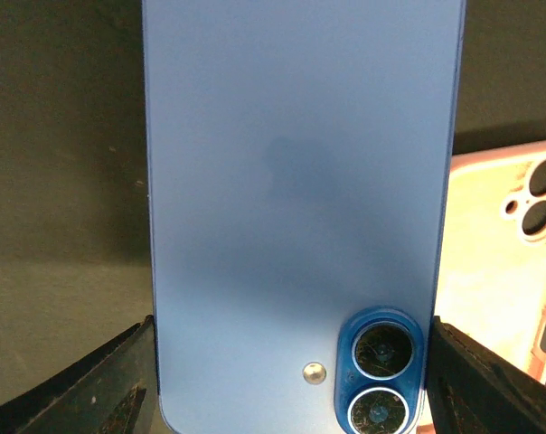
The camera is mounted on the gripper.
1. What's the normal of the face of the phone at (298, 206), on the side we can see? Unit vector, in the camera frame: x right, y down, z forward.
x=-0.04, y=0.16, z=-0.99
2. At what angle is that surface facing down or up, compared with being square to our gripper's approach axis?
Up by 16°
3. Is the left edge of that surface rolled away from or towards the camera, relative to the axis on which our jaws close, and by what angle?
Towards the camera by 1°
